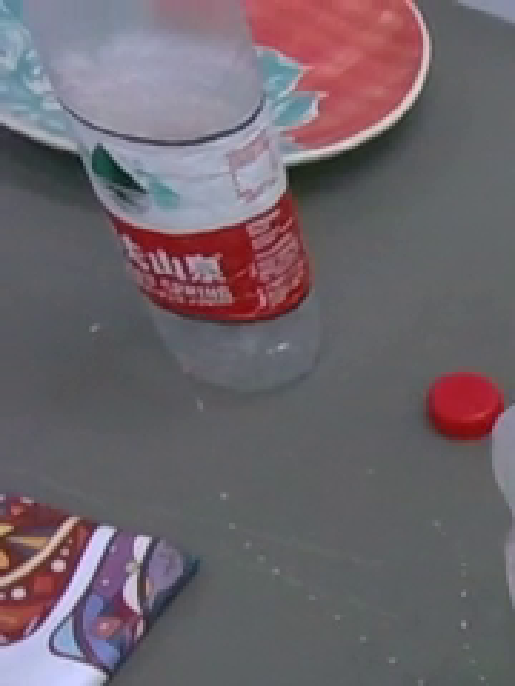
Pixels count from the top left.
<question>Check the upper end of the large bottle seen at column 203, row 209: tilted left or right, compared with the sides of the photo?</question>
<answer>left</answer>
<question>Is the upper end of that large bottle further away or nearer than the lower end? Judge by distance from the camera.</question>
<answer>nearer</answer>
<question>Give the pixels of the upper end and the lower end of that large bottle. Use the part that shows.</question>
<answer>column 127, row 0 and column 266, row 388</answer>
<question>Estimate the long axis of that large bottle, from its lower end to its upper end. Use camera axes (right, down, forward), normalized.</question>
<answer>x=-0.18, y=-0.73, z=-0.66</answer>
